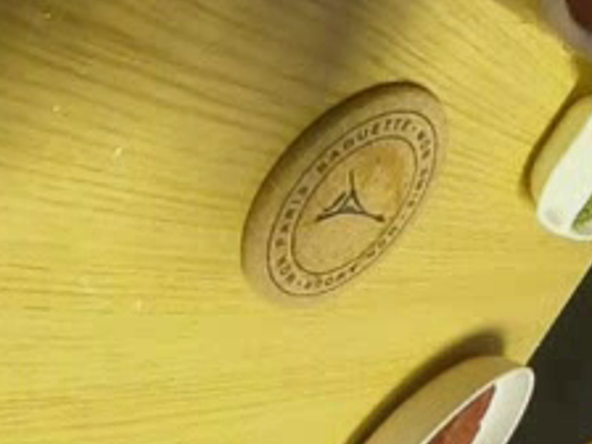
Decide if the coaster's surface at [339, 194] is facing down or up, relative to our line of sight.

down

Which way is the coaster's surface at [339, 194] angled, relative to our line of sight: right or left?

right

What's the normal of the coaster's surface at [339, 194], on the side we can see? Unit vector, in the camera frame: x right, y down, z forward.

(0.64, 0.49, -0.58)

